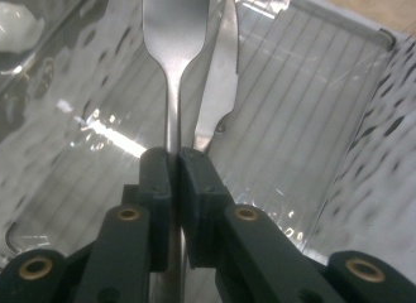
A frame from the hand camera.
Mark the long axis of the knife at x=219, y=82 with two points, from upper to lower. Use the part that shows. x=237, y=1 and x=203, y=152
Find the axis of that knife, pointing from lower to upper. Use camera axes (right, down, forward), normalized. [0.19, -0.91, 0.37]
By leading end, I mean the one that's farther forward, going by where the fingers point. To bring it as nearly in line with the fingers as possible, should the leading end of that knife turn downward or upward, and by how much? turn it 53° down
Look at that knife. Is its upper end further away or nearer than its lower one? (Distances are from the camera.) further away
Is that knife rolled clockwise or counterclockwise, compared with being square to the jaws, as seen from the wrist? CW
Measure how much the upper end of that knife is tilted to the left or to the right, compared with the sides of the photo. 13° right
